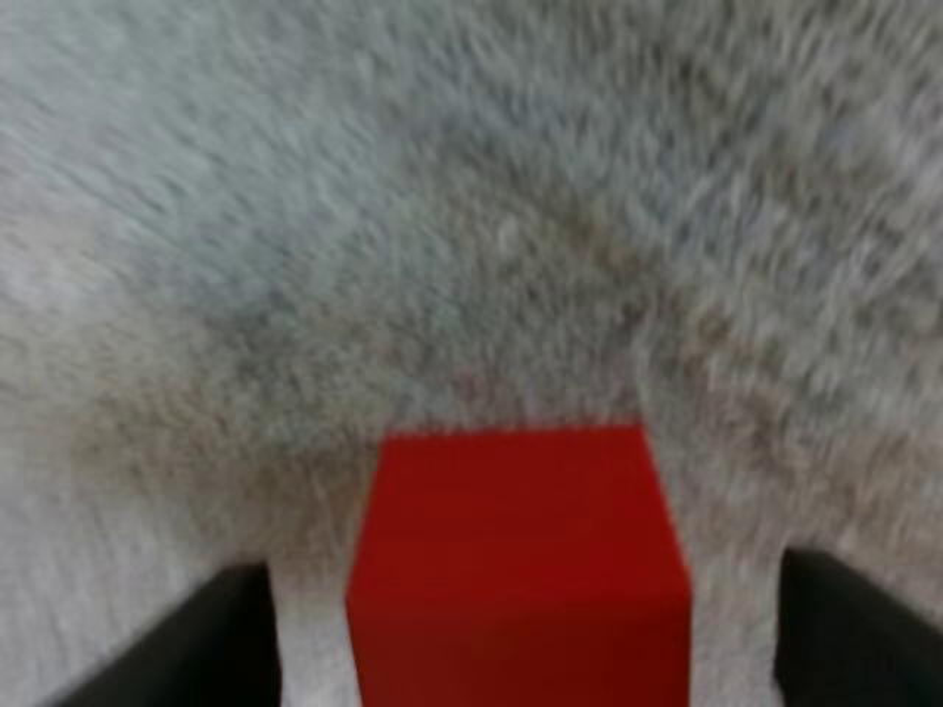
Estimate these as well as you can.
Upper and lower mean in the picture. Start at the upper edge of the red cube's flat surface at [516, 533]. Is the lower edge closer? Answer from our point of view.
yes
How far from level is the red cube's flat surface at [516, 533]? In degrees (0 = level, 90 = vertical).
88 degrees
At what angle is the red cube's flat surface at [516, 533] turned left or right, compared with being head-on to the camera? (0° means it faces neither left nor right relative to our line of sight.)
left by 4 degrees
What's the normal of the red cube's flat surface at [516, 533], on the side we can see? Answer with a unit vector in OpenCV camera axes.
(-0.06, -0.92, -0.39)
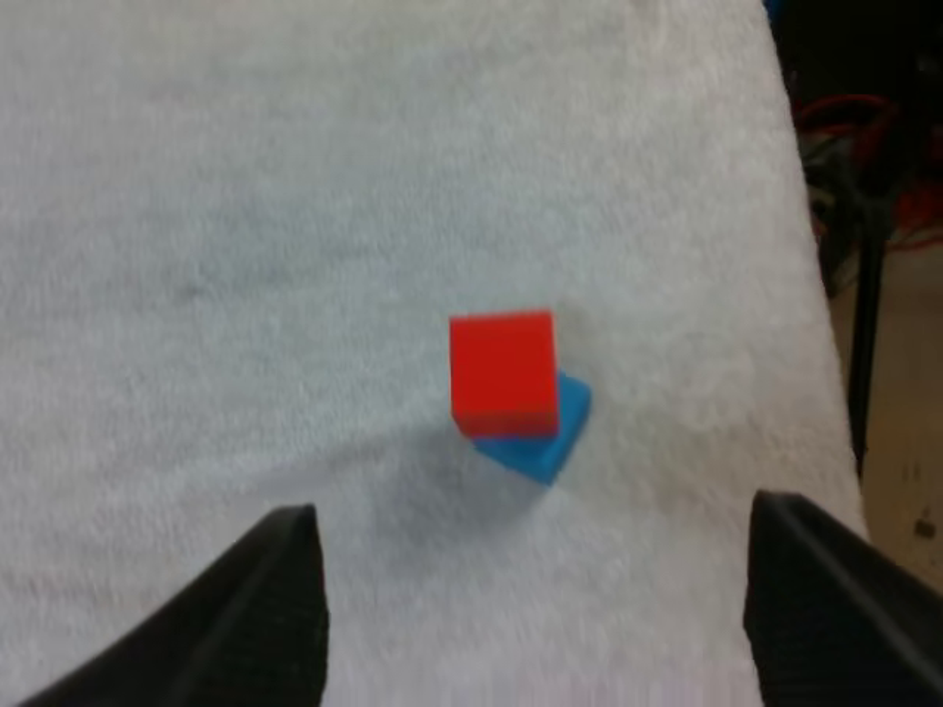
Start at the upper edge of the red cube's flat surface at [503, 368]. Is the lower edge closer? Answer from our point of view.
yes
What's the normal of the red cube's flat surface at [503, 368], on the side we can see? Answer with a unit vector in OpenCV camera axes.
(-0.12, -0.32, -0.94)
